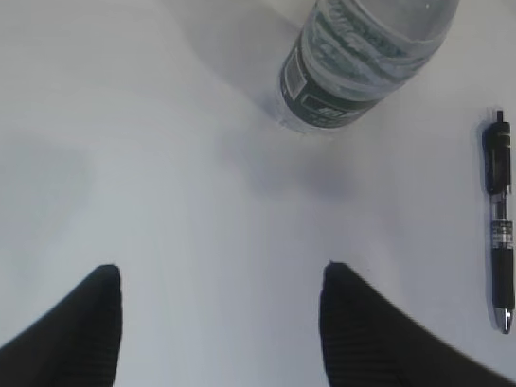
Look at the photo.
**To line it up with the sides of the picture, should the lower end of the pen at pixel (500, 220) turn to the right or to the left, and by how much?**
turn it to the left by 2°

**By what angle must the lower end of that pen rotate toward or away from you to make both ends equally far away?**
turn it away from me by 4°

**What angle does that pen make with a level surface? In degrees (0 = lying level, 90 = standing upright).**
1°

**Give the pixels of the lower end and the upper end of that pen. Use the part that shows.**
(504, 333) and (496, 111)

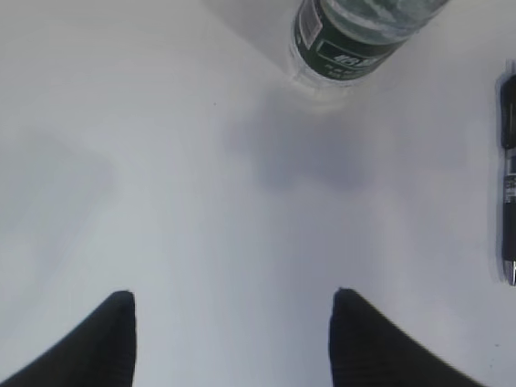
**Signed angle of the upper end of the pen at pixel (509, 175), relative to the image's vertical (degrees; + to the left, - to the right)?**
0

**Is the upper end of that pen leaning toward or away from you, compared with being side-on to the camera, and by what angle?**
away from me by 6°

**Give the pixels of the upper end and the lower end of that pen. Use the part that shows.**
(508, 63) and (509, 285)

